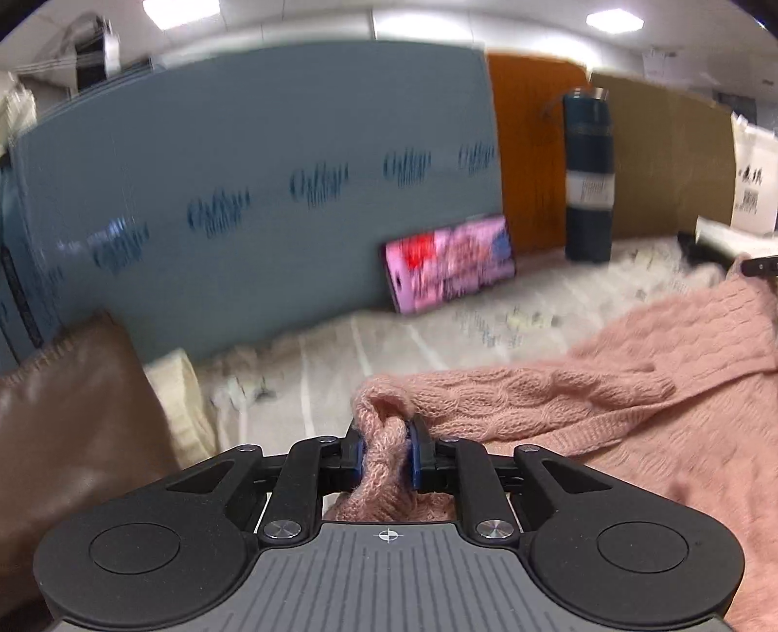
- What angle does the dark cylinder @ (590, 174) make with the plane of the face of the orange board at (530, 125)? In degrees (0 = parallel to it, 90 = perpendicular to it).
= 3 deg.
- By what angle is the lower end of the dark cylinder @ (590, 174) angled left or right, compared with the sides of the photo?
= 0 deg.
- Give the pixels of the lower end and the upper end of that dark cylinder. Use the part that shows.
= (585, 262) and (586, 87)
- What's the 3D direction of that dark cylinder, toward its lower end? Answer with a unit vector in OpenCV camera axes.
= x=0.11, y=0.88, z=0.46
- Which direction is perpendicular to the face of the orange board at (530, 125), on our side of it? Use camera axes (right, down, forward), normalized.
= x=0.06, y=0.51, z=-0.86
